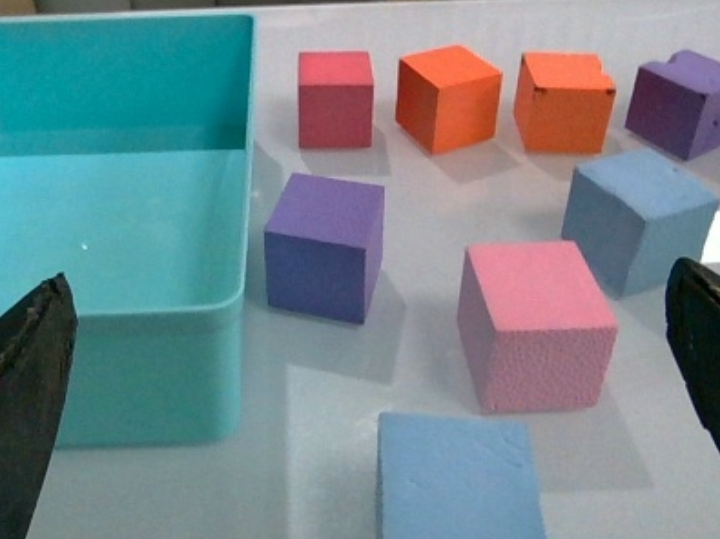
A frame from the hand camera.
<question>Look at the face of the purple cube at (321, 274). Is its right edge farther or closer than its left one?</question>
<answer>closer</answer>
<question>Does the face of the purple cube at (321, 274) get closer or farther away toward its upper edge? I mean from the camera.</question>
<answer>closer</answer>
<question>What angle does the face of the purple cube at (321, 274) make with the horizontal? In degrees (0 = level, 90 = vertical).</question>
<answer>89 degrees</answer>
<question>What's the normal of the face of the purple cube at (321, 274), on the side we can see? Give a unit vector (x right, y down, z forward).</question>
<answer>[-0.20, 0.68, -0.71]</answer>
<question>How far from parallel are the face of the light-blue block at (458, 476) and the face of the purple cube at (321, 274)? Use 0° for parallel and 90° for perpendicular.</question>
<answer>88 degrees</answer>
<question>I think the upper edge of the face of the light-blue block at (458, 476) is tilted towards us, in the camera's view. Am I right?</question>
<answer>no</answer>
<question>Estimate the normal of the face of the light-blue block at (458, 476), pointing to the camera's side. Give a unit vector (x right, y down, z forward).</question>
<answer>[0.03, -0.75, -0.66]</answer>
